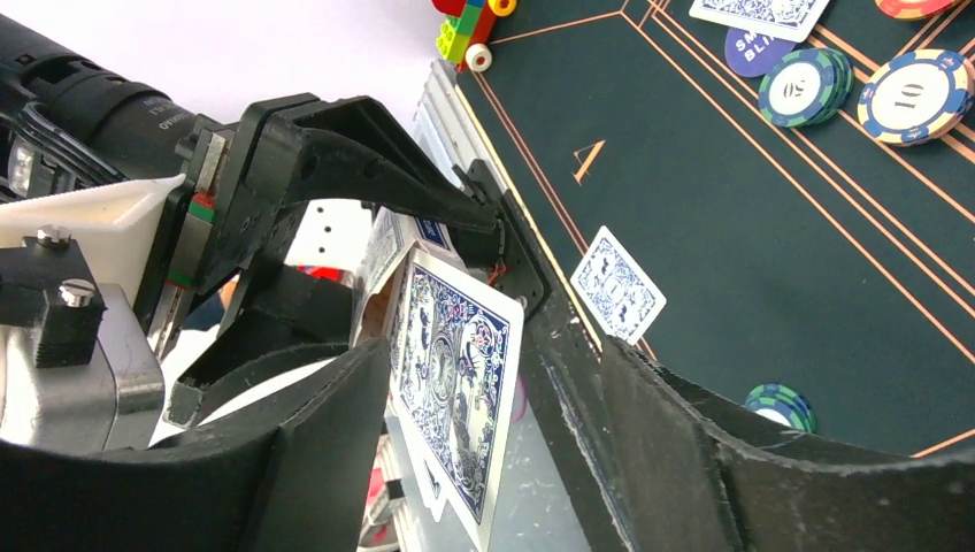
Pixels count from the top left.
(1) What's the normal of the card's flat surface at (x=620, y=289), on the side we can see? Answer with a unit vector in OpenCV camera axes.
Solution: (-0.86, 0.01, -0.51)
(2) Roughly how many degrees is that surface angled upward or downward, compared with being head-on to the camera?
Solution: 2 degrees downward
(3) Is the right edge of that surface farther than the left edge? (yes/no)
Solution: no
